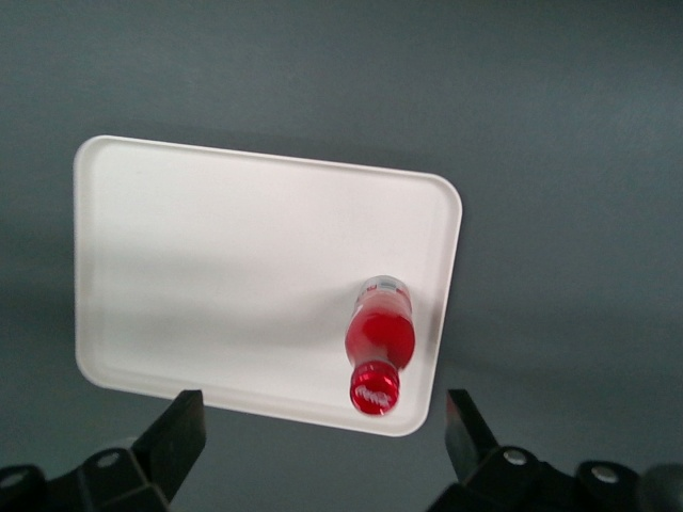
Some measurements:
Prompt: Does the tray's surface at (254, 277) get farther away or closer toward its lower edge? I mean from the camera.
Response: farther away

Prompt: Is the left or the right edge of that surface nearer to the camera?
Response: the right edge

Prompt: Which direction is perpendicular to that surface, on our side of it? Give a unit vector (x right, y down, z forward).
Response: [-0.09, 0.17, -0.98]

